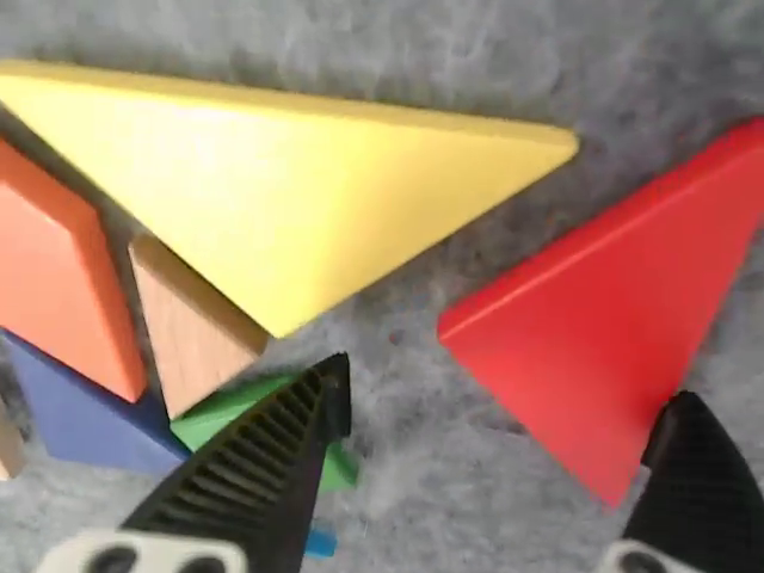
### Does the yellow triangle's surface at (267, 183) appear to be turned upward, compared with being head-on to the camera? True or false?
false

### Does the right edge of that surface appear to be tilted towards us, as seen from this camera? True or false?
true

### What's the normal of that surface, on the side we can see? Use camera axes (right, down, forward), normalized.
x=-0.08, y=0.59, z=-0.80

